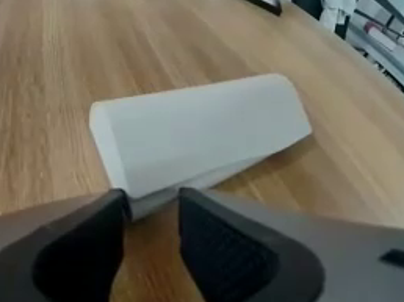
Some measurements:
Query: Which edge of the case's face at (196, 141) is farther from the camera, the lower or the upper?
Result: upper
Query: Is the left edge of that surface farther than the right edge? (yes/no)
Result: no
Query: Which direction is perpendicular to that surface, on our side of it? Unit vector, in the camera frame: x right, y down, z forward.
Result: x=0.51, y=-0.25, z=-0.82
